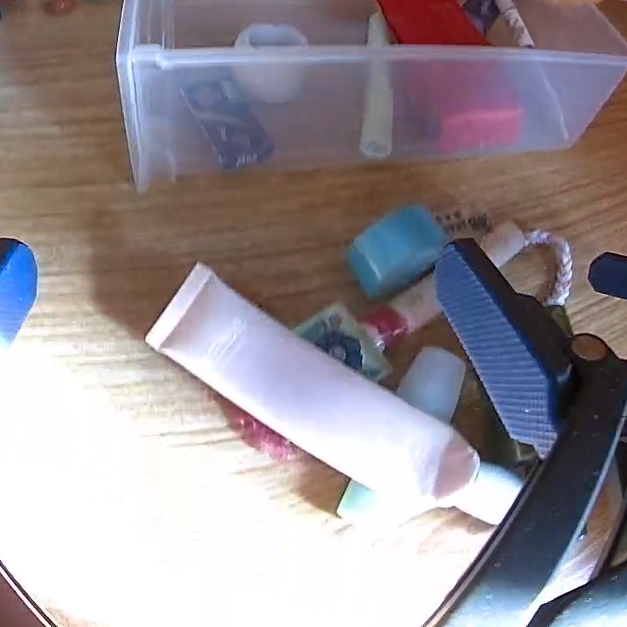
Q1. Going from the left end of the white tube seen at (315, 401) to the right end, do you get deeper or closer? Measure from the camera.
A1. Deeper.

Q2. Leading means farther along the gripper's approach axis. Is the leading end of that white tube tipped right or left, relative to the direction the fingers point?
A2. Left.

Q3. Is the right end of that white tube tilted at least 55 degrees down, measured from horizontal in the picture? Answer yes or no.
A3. No.

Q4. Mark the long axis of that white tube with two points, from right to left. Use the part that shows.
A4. (468, 488) and (170, 297)

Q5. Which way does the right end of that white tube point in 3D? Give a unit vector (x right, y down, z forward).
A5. x=0.81, y=0.58, z=0.09

